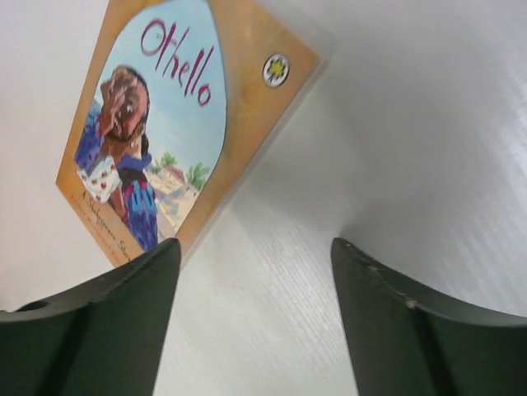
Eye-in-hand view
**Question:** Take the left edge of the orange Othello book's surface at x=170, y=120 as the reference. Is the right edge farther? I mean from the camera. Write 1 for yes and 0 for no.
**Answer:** 0

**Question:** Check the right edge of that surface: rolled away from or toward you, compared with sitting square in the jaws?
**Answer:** Toward.

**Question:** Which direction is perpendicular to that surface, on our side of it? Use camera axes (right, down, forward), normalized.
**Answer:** x=-0.49, y=0.22, z=-0.84

